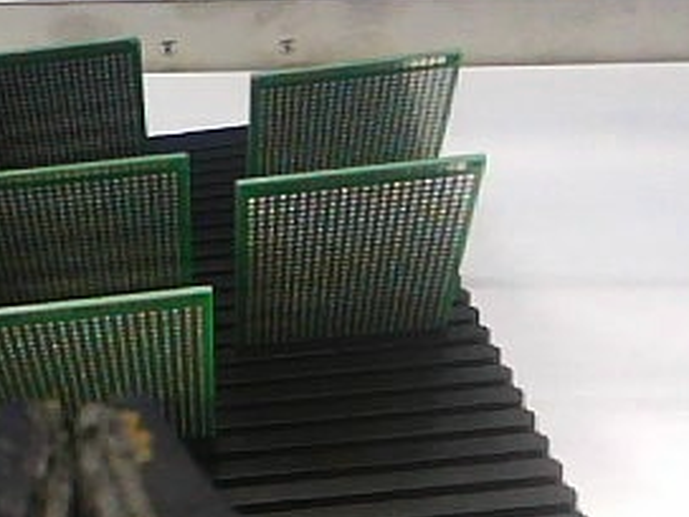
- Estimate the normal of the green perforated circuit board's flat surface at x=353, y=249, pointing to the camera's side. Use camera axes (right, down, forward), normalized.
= [0.23, 0.79, -0.57]
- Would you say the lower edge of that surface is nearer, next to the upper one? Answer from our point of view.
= no
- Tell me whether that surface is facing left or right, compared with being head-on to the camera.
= right
